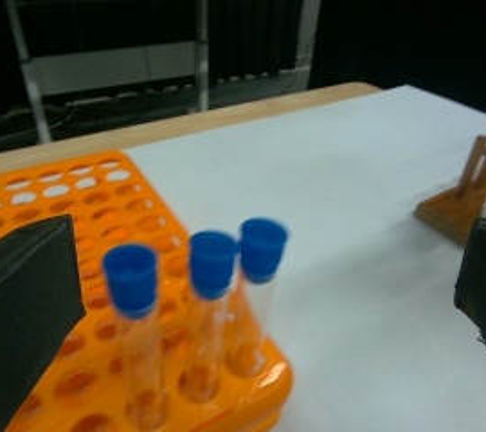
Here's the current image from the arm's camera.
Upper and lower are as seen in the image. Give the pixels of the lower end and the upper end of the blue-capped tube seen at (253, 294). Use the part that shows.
(240, 375) and (265, 218)
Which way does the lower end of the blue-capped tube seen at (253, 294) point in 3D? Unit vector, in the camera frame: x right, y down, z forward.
[-0.09, 0.80, 0.60]
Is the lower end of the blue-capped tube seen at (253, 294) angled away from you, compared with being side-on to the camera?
Yes.
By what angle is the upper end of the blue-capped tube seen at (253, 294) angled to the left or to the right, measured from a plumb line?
2 degrees to the right.
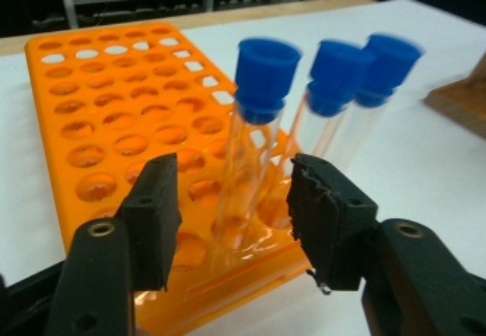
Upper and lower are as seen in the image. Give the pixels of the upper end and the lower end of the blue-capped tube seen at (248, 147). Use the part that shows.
(271, 39) and (227, 248)
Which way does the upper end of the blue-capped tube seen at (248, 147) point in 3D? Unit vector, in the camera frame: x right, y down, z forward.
[0.15, -0.71, -0.69]
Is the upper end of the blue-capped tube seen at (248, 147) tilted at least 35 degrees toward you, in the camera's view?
Yes.
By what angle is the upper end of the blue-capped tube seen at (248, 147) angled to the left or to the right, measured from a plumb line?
0 degrees.
